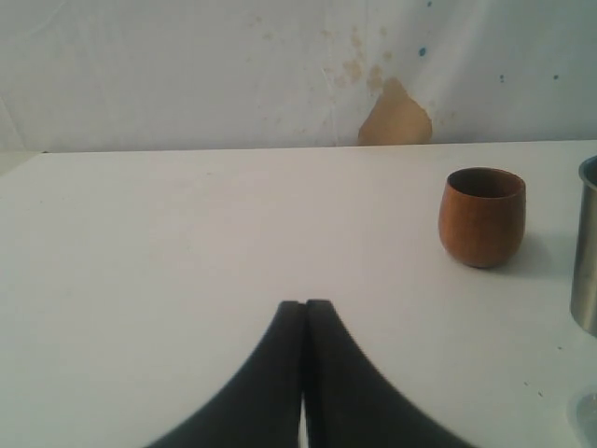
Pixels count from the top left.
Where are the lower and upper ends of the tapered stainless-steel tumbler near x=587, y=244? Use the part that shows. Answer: x=582, y=334 and x=591, y=156
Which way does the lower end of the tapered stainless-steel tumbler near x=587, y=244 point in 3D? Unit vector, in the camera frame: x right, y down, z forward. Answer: x=0.17, y=0.91, z=0.38
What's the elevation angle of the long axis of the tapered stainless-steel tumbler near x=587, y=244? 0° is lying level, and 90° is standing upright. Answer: 81 deg
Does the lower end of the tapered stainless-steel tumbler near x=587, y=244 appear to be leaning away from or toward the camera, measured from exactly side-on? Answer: Away
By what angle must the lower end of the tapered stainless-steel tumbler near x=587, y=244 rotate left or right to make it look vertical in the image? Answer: Turn it right by 3 deg
